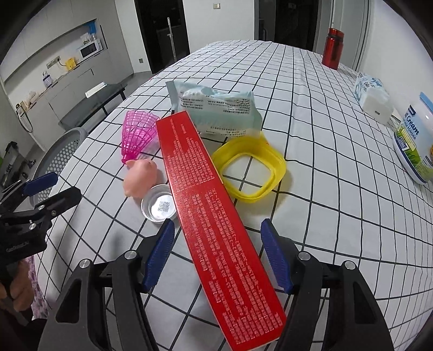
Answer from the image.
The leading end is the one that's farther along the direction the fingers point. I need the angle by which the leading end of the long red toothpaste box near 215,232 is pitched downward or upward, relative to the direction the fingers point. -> Up by 42°
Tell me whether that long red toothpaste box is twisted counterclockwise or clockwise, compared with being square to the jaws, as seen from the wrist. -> CCW
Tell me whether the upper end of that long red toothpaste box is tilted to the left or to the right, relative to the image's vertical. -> Left
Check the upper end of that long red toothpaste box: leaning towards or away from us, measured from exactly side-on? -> Away
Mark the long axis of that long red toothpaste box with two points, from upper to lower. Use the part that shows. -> 171,115 and 266,343
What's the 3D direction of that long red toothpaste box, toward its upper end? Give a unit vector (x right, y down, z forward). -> (-0.36, -0.75, 0.55)
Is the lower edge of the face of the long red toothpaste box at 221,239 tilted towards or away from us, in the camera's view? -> Towards
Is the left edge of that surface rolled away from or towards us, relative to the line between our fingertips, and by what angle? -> Away by 5°
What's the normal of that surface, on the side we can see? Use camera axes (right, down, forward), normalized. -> (-0.09, -0.56, -0.82)
